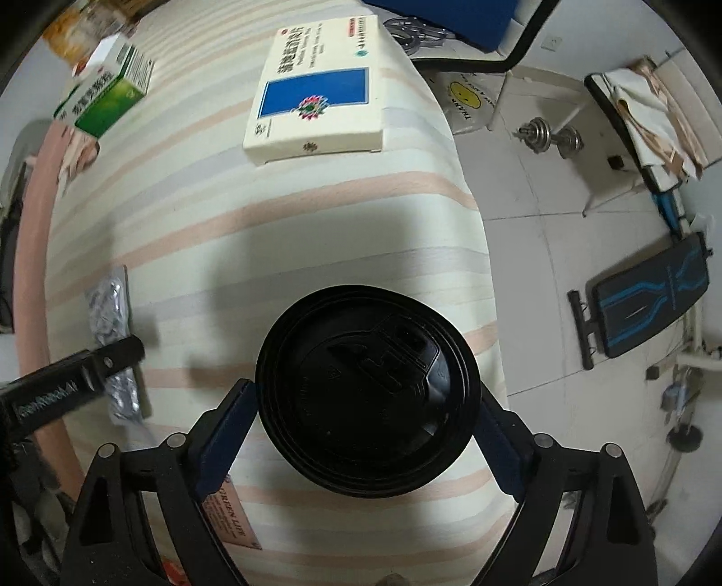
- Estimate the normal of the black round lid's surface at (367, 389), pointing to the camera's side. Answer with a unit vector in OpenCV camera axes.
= (-0.14, -0.19, -0.97)
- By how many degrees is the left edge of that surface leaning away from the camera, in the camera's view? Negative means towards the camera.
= 7
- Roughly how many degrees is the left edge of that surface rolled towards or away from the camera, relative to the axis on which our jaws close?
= Away from the camera by 9°.
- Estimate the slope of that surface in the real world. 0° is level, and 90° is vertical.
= 9°.
